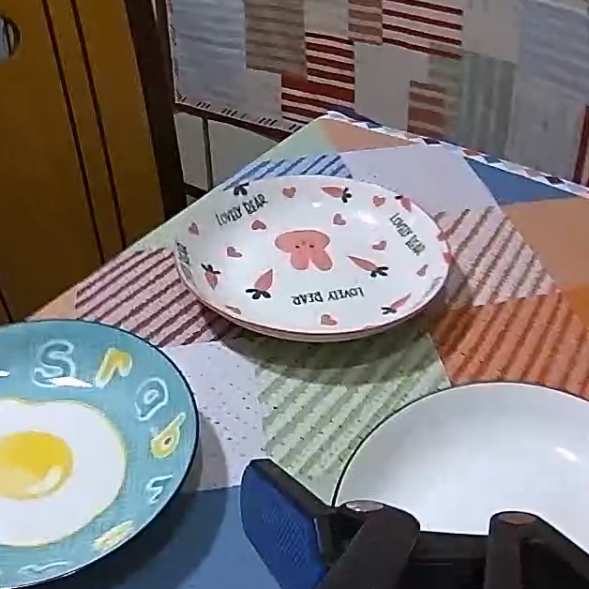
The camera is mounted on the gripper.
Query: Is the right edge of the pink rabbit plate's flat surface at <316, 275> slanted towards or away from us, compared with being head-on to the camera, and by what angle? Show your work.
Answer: Normal (right, down, forward): [0.01, -0.78, -0.63]
Result: 2 deg away from us
